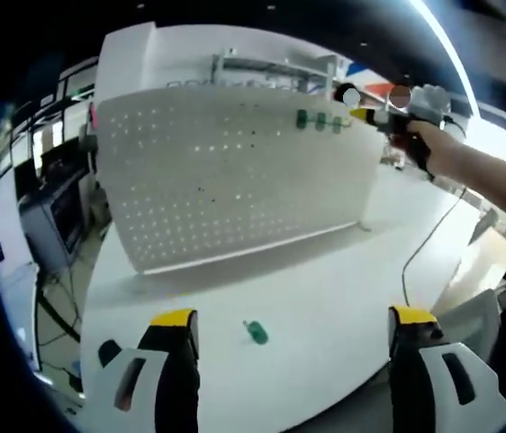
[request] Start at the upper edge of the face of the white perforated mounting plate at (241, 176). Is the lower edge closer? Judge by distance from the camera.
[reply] No.
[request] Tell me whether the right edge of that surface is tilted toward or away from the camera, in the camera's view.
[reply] Away.
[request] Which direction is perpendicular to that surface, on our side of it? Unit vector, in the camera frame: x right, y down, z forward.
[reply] (0.35, 0.48, -0.81)
